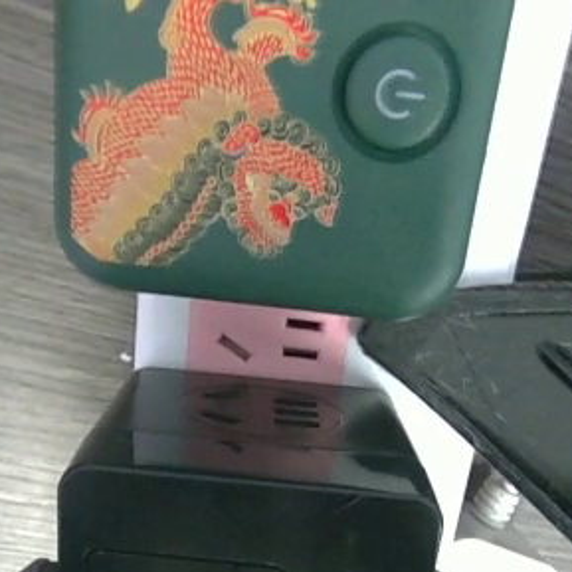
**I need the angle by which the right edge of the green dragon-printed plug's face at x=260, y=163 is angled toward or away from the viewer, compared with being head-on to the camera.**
toward by 4°

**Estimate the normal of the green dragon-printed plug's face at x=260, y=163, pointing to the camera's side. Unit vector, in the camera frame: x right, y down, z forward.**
x=-0.04, y=0.18, z=-0.98

